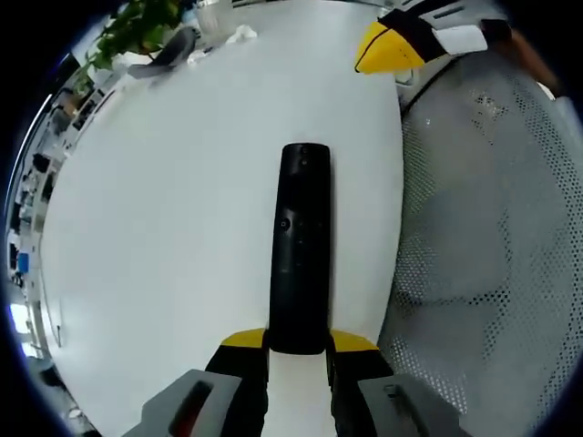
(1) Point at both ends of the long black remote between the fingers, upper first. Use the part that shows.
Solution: (x=308, y=143) and (x=298, y=354)
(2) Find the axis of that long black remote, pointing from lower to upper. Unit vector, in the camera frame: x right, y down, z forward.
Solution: (0.06, -0.97, 0.25)
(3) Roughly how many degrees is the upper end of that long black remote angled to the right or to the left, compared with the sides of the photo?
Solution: right by 3 deg
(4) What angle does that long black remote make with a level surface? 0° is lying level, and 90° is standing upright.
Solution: 2 deg
